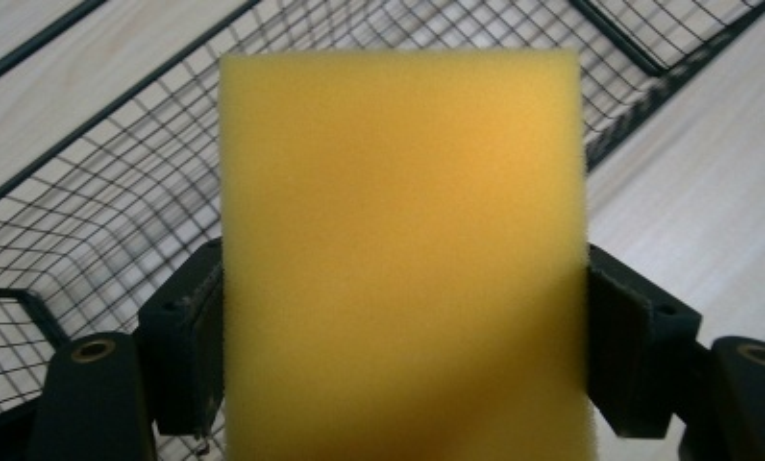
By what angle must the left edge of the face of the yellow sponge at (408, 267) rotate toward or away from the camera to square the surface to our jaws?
turn it away from the camera by 1°
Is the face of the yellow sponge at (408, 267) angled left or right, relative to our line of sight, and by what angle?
right by 8°
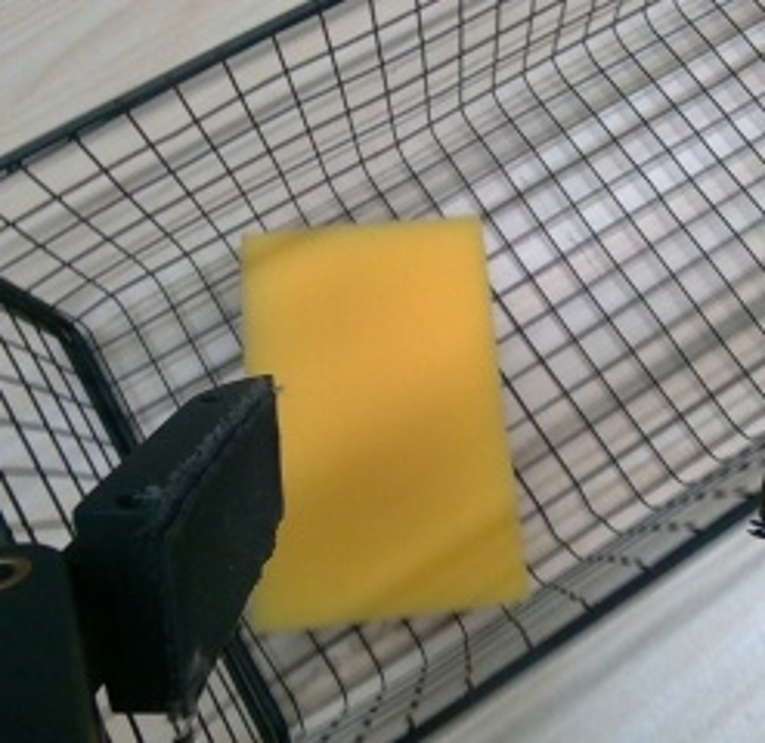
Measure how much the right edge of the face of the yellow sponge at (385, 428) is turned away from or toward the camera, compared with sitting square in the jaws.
away from the camera by 1°
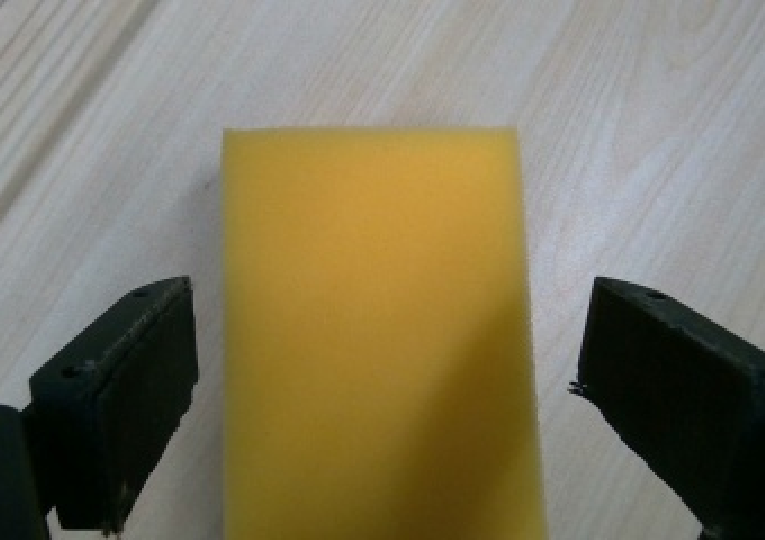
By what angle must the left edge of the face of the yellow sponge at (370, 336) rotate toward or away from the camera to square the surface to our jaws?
turn it away from the camera by 2°
